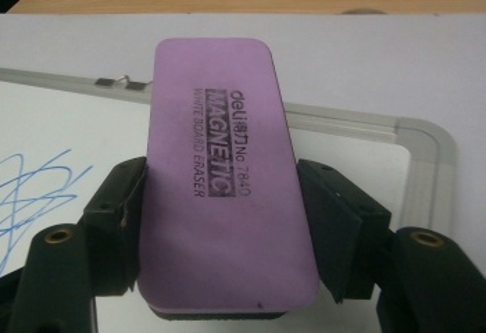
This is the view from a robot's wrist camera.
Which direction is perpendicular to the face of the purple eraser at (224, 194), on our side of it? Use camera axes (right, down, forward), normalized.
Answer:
[0.13, -0.47, -0.87]
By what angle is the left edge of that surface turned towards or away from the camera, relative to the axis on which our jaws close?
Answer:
2° away from the camera.
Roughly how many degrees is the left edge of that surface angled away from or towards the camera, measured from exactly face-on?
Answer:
5° towards the camera.
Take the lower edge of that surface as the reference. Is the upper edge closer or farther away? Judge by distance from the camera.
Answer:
Farther away.
